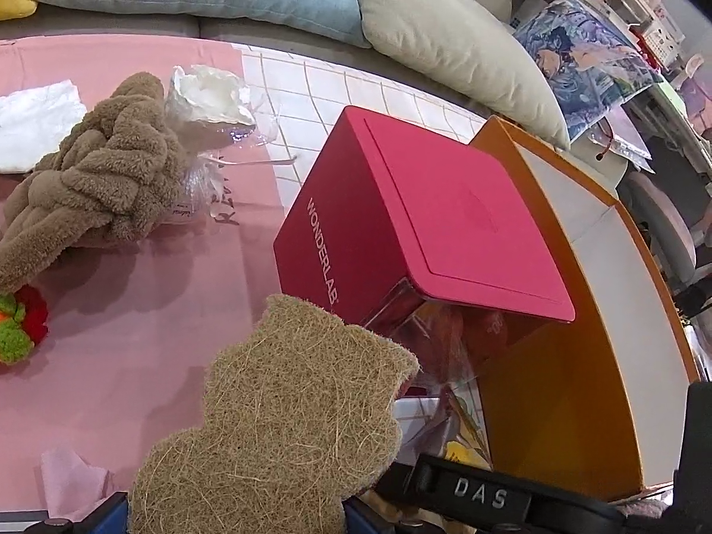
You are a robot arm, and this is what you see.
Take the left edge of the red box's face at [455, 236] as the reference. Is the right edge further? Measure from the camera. yes
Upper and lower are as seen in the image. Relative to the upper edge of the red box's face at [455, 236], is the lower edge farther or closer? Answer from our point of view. closer
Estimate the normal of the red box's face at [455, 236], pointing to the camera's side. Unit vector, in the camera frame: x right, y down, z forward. (0.46, -0.55, -0.69)
